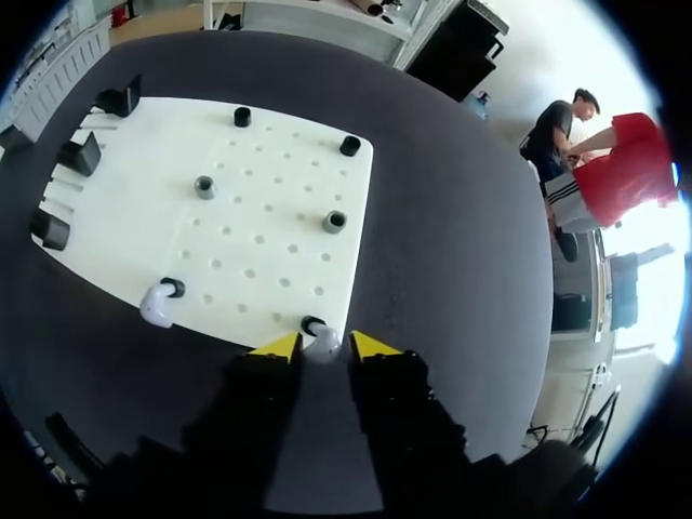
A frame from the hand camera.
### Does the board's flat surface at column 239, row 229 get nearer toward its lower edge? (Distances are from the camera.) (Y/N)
Y

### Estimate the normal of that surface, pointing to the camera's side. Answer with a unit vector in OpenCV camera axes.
x=0.34, y=-0.17, z=-0.92

